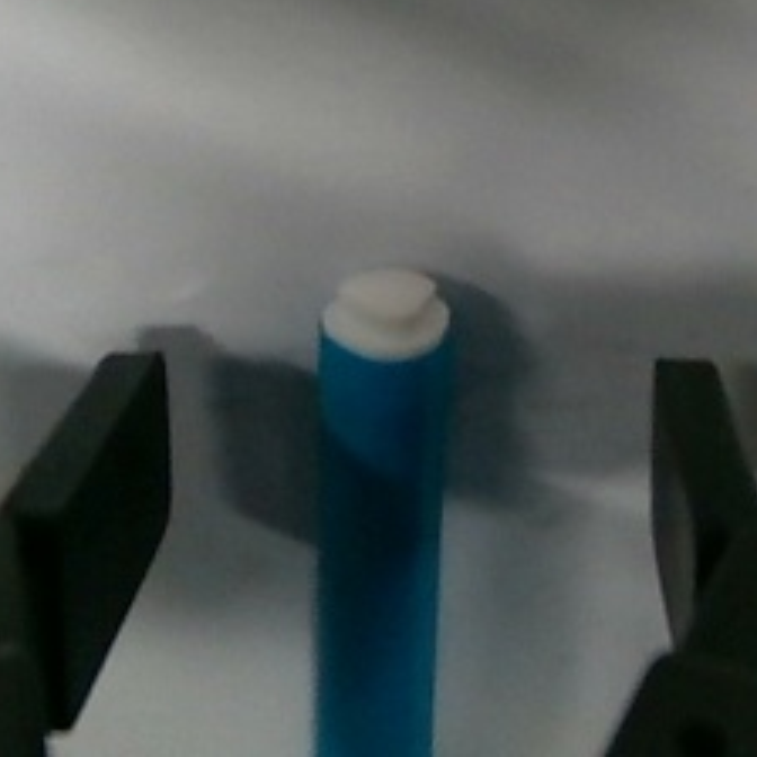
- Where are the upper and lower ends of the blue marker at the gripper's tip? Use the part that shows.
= (384, 271) and (375, 756)
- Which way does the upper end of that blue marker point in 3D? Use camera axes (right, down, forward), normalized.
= [0.00, -0.86, -0.51]
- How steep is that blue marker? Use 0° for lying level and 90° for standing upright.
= 0°.
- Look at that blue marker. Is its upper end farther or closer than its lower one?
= Closer.
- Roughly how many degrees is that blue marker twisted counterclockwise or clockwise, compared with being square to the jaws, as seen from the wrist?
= Clockwise by 3°.
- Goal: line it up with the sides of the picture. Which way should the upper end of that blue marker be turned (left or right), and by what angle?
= Turn it left by 1°.
